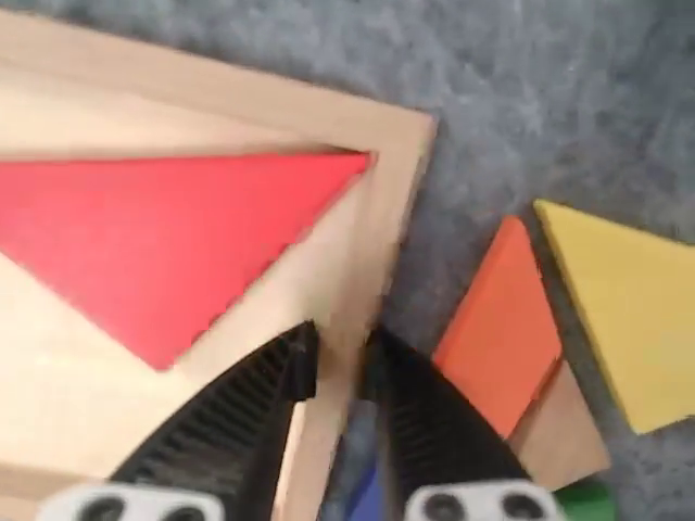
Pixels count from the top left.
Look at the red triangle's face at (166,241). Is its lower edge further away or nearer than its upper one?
further away
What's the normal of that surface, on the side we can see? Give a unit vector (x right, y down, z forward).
[0.03, 0.31, -0.95]
